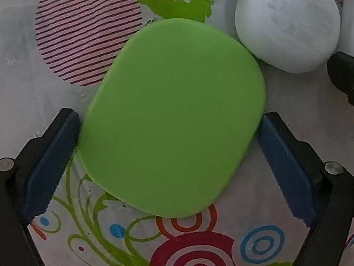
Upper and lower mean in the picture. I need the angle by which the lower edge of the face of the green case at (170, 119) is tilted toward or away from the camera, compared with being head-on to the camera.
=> 5 deg away
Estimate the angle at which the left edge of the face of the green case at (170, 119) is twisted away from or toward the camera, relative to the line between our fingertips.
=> 1 deg away
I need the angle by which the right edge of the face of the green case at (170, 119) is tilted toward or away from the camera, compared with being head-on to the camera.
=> 0 deg
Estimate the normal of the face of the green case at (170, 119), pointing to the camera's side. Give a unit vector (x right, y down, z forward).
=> (0.03, 0.13, -0.99)
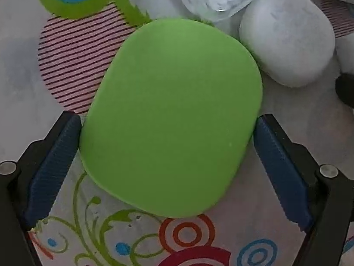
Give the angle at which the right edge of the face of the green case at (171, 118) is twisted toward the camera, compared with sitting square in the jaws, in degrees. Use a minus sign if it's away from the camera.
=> 0
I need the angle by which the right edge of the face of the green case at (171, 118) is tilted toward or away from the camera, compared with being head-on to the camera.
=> 2 deg away
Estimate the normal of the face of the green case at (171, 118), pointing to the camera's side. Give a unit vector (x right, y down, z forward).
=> (0.05, 0.00, -1.00)
